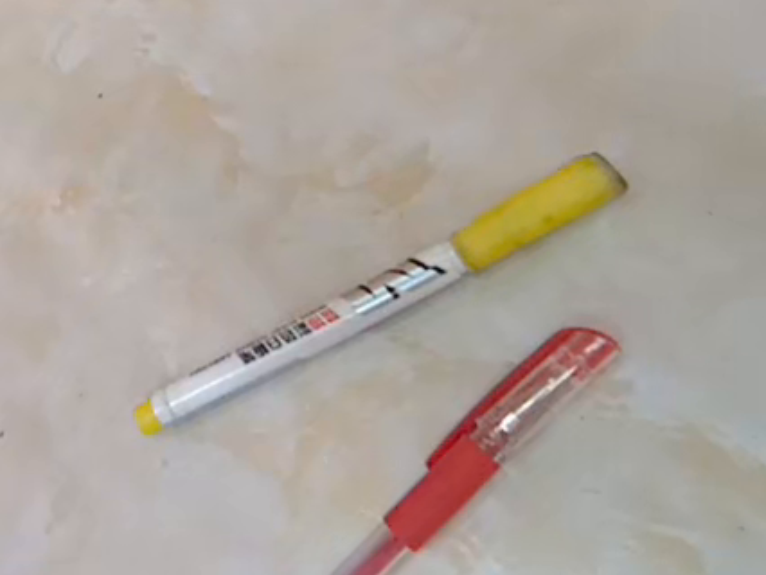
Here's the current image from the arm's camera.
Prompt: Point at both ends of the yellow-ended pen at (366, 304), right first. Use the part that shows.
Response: (619, 172) and (139, 422)

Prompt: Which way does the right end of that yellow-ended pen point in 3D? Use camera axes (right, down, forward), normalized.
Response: (0.86, -0.47, -0.17)

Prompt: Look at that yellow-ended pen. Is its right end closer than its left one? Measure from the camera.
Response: Yes

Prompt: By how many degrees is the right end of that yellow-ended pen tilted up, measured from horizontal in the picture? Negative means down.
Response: 28

